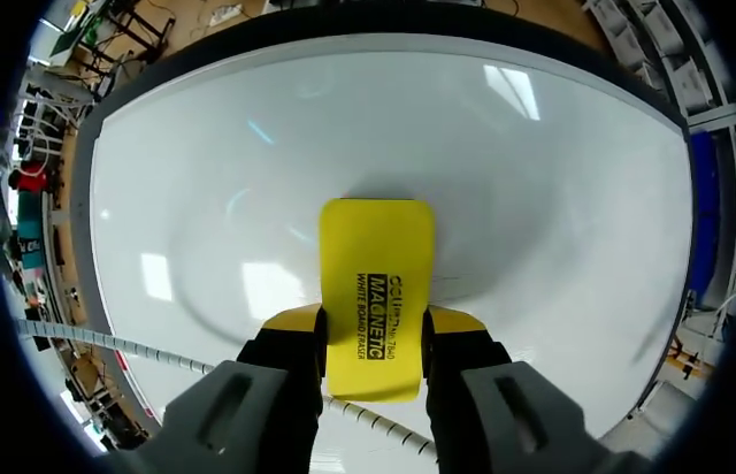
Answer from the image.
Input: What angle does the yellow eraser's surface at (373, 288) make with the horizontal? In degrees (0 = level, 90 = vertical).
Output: 2 deg
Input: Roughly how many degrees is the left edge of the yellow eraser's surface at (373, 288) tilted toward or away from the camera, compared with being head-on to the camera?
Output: away from the camera by 1 deg
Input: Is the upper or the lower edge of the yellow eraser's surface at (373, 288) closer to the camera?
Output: the upper edge
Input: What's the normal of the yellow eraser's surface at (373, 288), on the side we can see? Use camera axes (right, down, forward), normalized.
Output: (-0.03, 0.09, -1.00)
